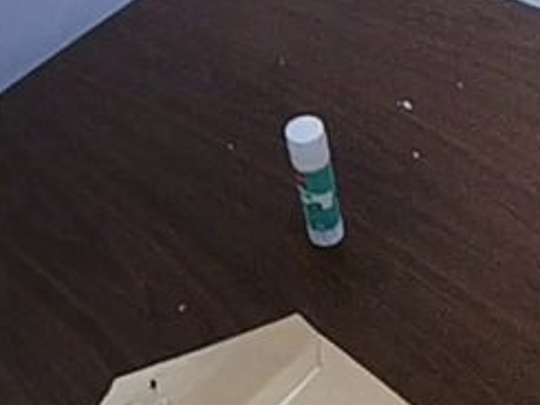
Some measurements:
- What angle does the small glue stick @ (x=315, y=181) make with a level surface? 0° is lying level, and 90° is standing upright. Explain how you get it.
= Ends: lower (x=329, y=246); upper (x=300, y=116)
Axis, upper to lower (right, down, forward): x=0.20, y=0.71, z=0.68
Up: x=-0.18, y=-0.70, z=-0.69
Result: 89°
